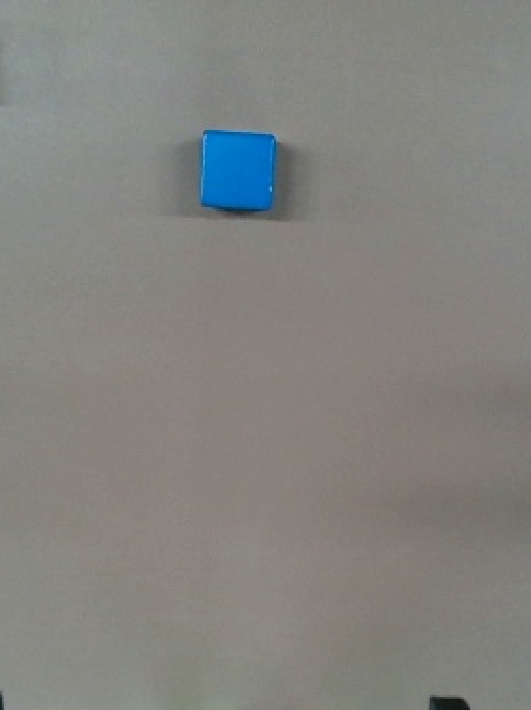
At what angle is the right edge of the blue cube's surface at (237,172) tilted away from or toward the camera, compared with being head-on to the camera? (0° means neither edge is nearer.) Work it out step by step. Normal (right, down, forward): x=-0.03, y=0.21, z=-0.98
Result: toward by 4°
